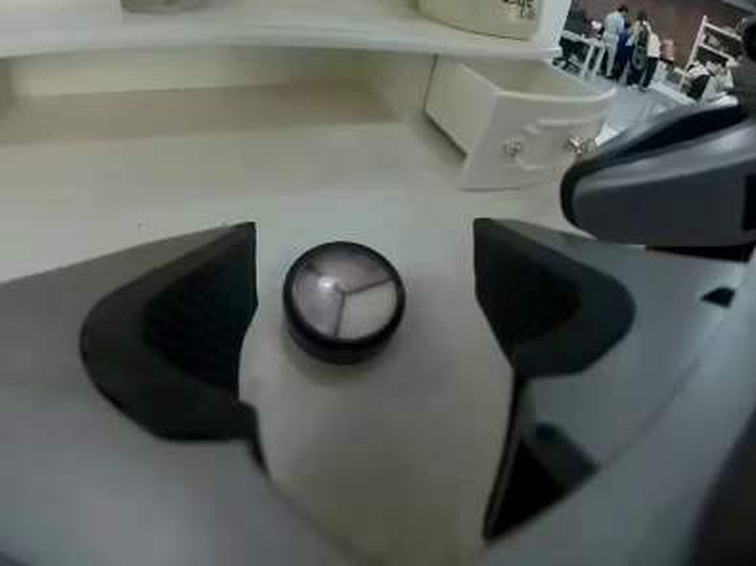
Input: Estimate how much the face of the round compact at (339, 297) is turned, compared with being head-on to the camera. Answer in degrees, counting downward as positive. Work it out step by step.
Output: Normal (right, down, forward): x=0.19, y=-0.42, z=-0.89
Result: -22
